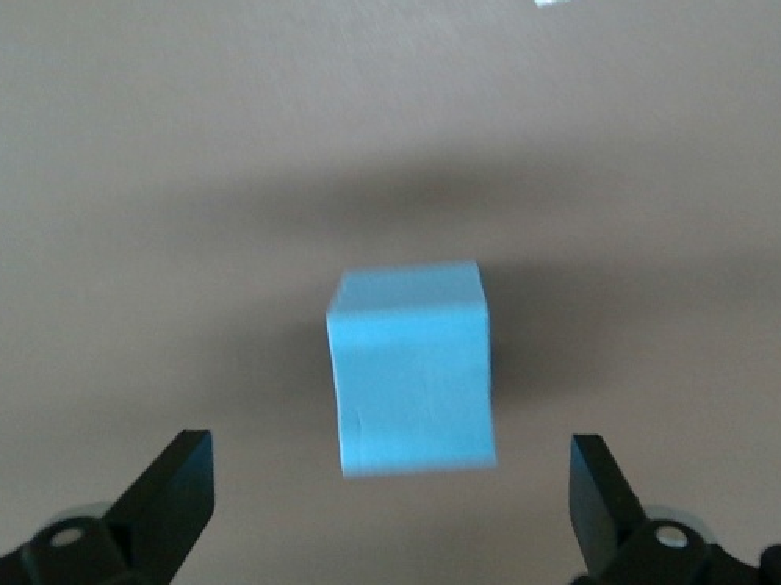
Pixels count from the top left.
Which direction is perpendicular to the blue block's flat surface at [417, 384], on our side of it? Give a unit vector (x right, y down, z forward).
(-0.03, 0.31, -0.95)
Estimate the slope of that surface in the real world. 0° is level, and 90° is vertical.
2 degrees.
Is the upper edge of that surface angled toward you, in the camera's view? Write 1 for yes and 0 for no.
1
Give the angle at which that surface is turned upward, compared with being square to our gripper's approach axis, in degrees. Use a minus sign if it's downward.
-6
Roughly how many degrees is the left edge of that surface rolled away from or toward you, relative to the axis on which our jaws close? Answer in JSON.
{"direction": "toward", "degrees": 2}
